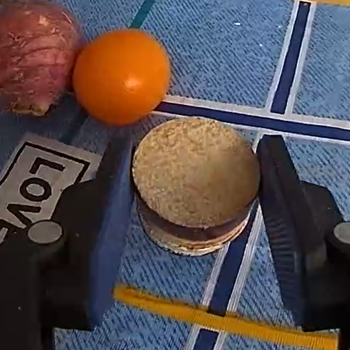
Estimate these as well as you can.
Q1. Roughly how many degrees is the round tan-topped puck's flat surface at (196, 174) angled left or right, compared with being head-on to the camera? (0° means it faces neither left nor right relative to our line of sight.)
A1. left by 1°

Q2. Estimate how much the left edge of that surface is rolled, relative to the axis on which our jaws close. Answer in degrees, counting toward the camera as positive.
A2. -2

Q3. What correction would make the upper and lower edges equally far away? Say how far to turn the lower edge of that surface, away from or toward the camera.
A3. turn it away from the camera by 21°

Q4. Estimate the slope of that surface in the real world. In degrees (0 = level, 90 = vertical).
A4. 11°

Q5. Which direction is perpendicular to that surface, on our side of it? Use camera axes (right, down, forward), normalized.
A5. [-0.06, -0.35, -0.93]

